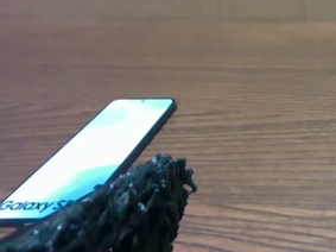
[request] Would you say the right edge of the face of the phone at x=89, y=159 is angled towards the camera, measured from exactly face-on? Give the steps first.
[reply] Normal (right, down, forward): x=-0.29, y=-0.80, z=-0.53
Result: Yes
